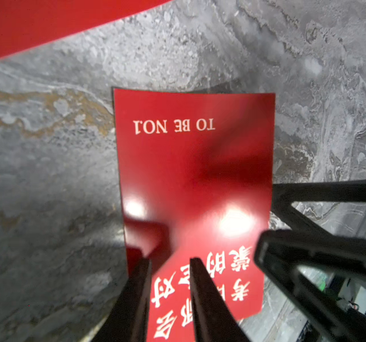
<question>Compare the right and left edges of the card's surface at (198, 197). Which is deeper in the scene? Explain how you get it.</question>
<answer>Normal (right, down, forward): x=0.43, y=0.18, z=-0.89
Result: right</answer>
